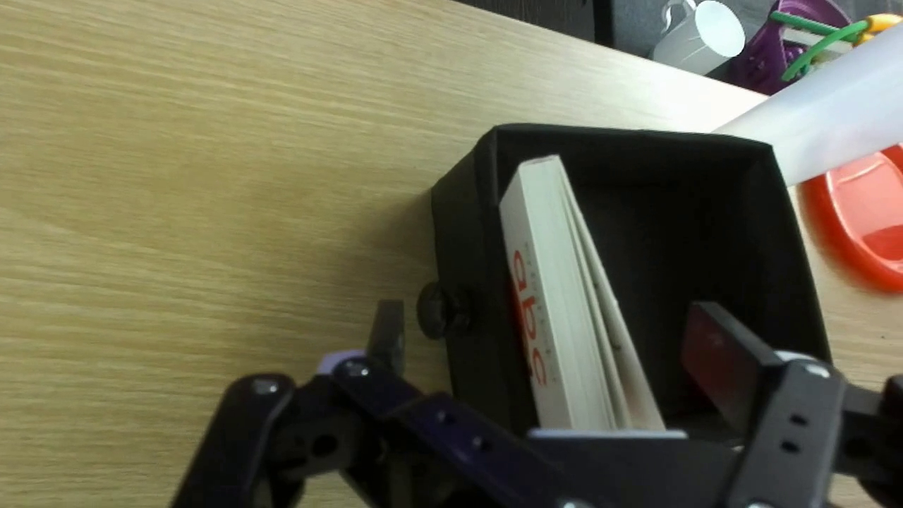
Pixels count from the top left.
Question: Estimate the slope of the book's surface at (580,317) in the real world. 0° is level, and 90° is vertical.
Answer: 22 deg

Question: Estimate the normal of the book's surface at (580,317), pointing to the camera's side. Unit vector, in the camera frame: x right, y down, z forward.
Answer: [0.00, -0.15, -0.99]

